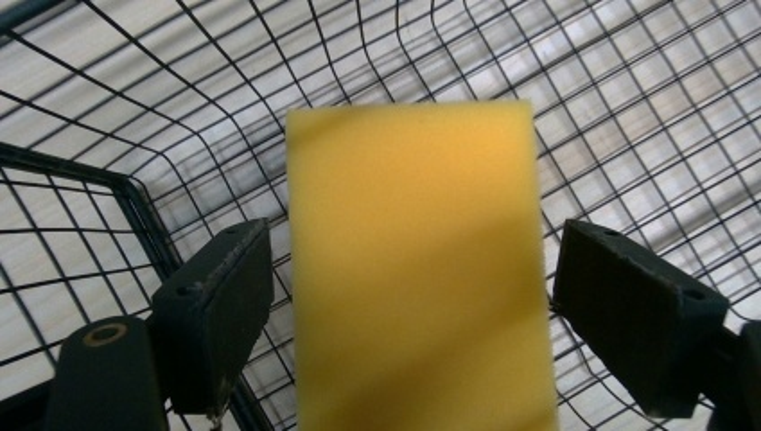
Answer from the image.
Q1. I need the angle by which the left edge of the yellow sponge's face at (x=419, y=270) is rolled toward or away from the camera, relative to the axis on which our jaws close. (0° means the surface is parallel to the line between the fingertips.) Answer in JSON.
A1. {"direction": "none", "degrees": 0}

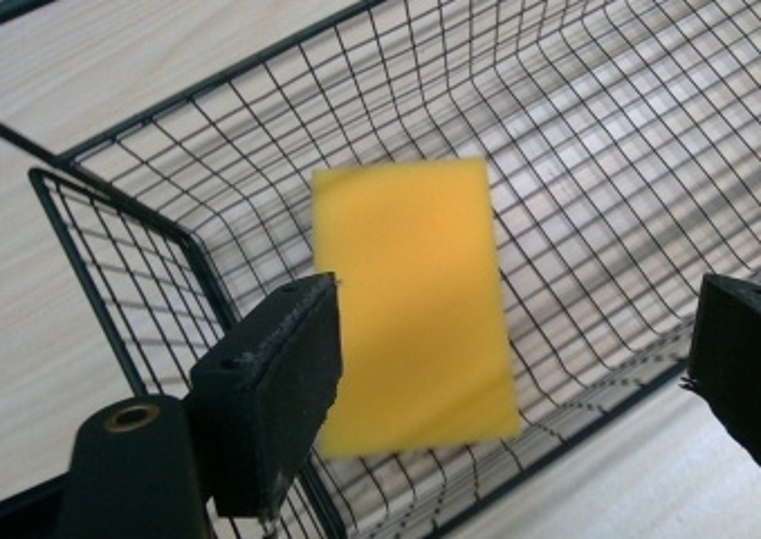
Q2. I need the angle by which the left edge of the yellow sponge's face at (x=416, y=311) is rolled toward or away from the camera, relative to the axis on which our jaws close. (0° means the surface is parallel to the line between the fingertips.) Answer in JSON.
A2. {"direction": "toward", "degrees": 1}

